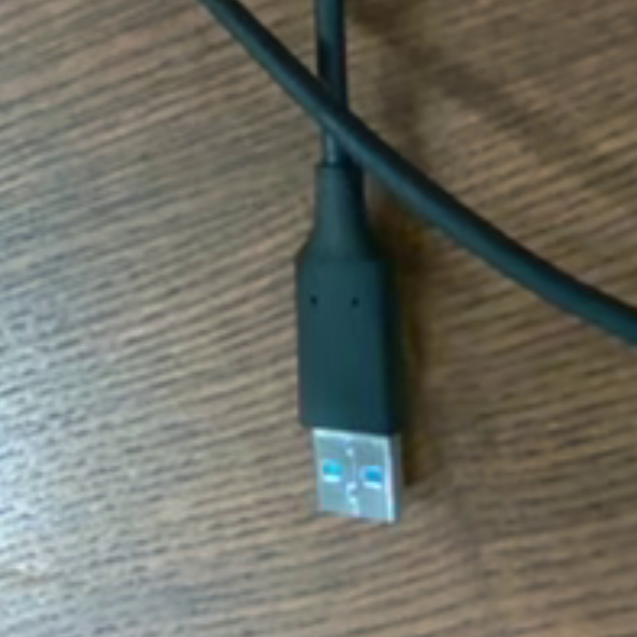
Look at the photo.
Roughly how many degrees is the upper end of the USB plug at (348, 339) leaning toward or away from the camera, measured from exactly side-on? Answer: 8 degrees toward
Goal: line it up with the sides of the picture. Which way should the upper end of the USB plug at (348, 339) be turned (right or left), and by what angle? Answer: turn it 4 degrees right
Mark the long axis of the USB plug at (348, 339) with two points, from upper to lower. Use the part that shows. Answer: (334, 165) and (362, 523)
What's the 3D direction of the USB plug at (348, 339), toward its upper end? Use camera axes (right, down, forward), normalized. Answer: [-0.07, -0.99, -0.12]
